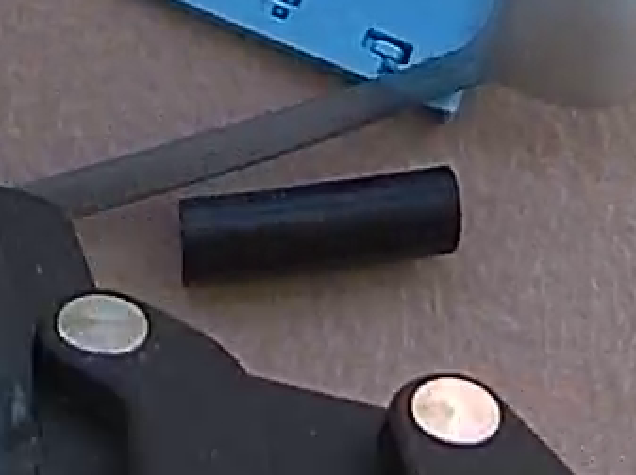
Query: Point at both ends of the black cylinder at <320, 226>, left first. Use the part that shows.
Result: <180, 245> and <460, 202>
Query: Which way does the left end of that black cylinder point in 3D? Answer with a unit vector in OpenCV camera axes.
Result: x=-0.98, y=0.11, z=-0.19
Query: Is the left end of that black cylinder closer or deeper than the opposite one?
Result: Closer
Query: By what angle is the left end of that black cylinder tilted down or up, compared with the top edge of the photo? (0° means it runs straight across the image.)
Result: Down by 9 degrees
